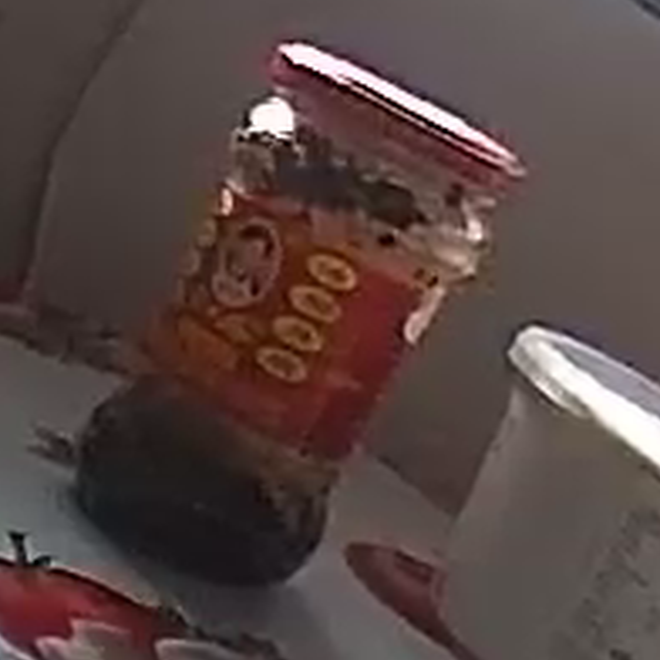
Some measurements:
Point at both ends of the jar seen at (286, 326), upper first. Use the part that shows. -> (407, 90) and (163, 566)
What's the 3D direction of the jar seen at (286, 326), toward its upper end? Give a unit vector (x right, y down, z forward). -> x=0.46, y=-0.87, z=-0.19
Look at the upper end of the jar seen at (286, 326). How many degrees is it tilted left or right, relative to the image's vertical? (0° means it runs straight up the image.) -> Right by 27°
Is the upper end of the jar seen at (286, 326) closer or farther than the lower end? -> Closer
